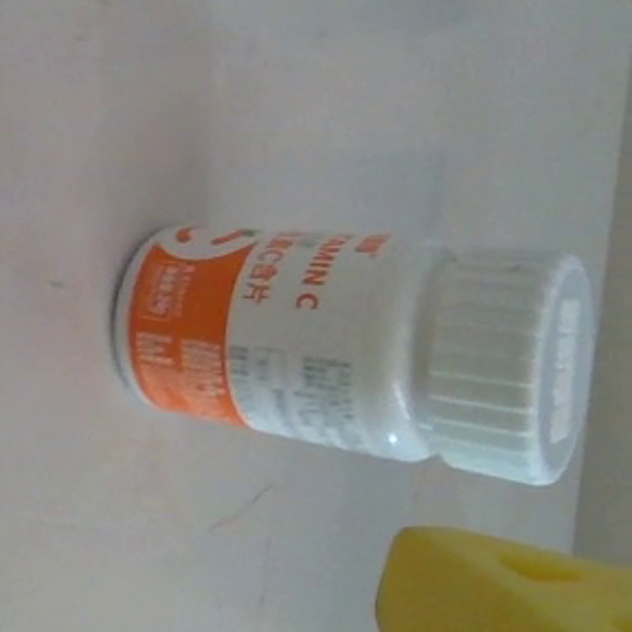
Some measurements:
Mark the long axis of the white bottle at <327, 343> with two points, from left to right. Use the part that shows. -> <114, 307> and <589, 386>
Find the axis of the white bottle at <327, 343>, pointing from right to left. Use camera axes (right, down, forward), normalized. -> (-0.92, -0.13, 0.36)
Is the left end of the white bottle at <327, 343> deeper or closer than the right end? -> Deeper.
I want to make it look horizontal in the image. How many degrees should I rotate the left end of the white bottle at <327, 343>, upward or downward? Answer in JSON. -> {"turn": "down", "degrees": 9}
